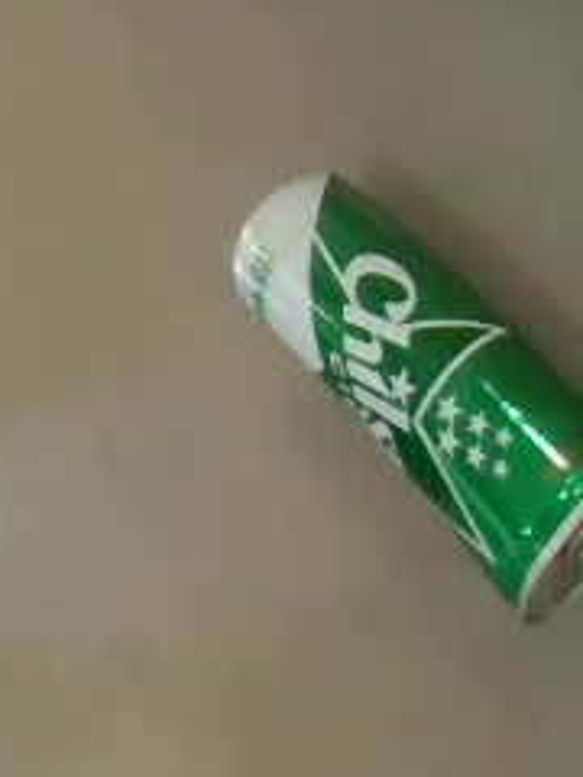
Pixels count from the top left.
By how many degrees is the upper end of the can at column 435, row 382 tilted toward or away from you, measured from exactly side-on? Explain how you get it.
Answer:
Ends: upper column 269, row 196; lower column 582, row 583
Axis, lower to upper (right, down, forward): [-0.55, -0.68, 0.48]
Result: 26 degrees away from me.
